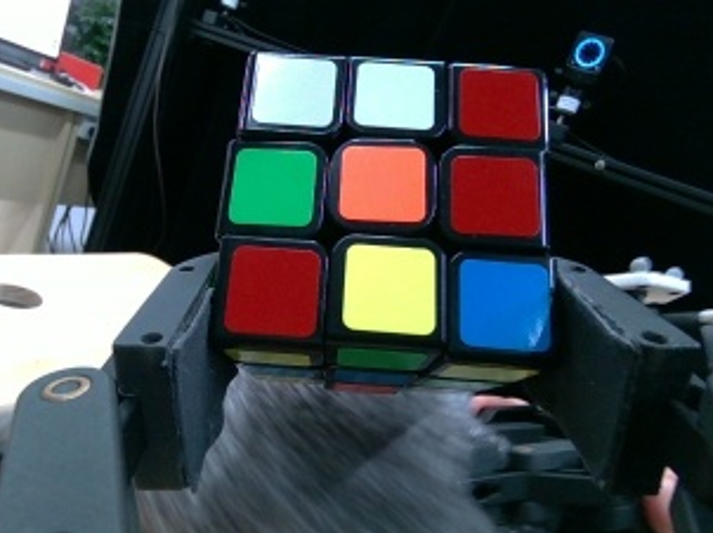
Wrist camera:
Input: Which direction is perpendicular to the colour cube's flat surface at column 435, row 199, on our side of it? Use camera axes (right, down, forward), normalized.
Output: (0.05, -0.34, -0.94)
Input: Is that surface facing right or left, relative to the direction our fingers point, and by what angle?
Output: Left by 1 degree.
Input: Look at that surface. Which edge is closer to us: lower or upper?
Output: Lower.
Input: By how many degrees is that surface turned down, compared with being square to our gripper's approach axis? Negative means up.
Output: -35
